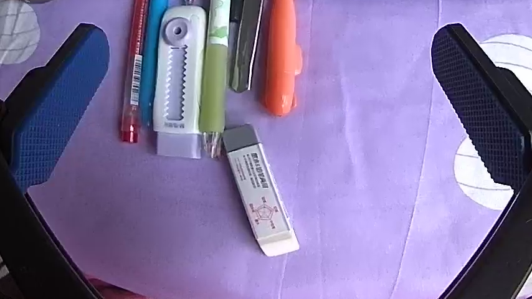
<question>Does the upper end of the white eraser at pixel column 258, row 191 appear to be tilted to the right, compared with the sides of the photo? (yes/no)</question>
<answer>no</answer>
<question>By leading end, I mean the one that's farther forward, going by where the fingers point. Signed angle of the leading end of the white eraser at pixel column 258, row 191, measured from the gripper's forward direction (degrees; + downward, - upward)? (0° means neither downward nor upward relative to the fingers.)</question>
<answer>-37</answer>
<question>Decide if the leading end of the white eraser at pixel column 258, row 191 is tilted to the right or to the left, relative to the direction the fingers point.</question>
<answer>to the left</answer>
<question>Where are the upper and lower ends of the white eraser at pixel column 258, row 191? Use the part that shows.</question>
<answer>column 236, row 126 and column 282, row 254</answer>
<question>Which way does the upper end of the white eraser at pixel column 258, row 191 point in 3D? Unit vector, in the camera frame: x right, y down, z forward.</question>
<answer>x=-0.31, y=-0.95, z=0.06</answer>
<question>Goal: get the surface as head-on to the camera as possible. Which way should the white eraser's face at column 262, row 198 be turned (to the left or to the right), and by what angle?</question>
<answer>turn it to the right by 7 deg</answer>
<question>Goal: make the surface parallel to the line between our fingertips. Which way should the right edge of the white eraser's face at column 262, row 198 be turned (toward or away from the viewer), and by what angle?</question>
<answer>turn it away from the viewer by 5 deg</answer>
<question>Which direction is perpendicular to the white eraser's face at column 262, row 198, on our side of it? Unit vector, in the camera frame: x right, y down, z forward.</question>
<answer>x=-0.10, y=-0.02, z=-0.99</answer>
